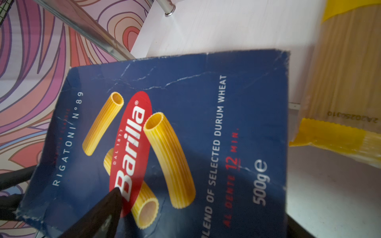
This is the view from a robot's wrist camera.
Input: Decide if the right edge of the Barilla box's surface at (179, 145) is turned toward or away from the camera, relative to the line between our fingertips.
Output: toward the camera
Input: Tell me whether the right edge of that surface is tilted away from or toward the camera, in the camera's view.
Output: toward the camera
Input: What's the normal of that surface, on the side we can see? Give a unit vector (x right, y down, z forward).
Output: x=-0.36, y=-0.23, z=-0.90
